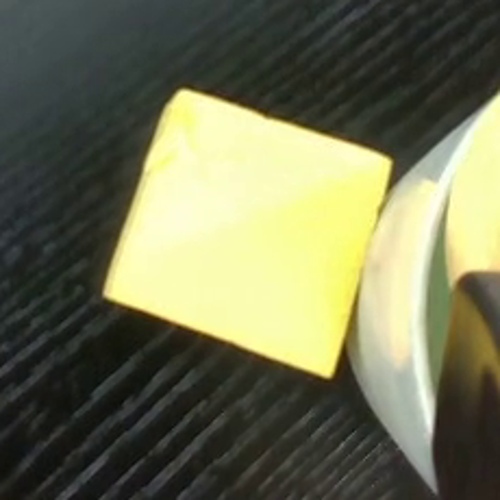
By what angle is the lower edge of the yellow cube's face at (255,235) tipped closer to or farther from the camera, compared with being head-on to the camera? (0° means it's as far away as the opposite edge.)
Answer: Closer to the camera by 6 deg
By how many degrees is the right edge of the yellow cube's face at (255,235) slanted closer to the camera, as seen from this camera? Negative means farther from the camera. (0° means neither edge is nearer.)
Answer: -6
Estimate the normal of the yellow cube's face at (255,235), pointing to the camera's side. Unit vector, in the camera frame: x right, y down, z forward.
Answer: x=0.10, y=-0.10, z=-0.99
